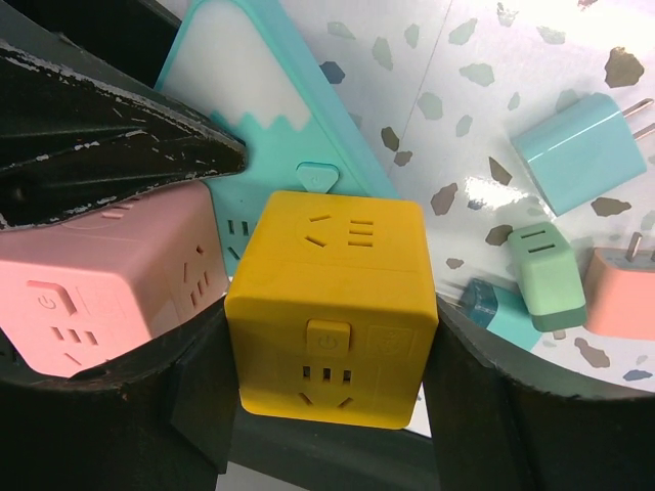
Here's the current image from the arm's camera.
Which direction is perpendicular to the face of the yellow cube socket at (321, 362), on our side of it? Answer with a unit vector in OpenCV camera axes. x=-0.10, y=0.52, z=-0.85
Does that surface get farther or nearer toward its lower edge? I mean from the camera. Farther.
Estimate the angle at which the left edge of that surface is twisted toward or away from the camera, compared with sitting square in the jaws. Away from the camera by 5°.
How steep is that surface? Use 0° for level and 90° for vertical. 7°.
